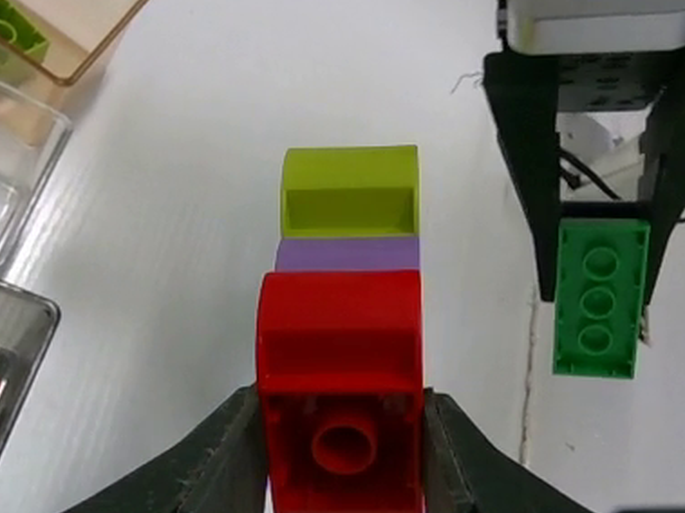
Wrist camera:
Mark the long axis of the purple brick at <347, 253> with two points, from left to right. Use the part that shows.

<275, 255> and <418, 252>

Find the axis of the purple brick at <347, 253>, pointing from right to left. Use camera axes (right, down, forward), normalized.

(-1.00, 0.02, 0.08)

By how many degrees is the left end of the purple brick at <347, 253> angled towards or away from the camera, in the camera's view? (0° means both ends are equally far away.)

away from the camera by 4 degrees

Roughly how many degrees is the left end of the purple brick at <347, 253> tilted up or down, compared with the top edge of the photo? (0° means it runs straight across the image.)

down by 1 degree

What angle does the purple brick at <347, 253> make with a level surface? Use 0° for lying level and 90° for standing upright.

36 degrees

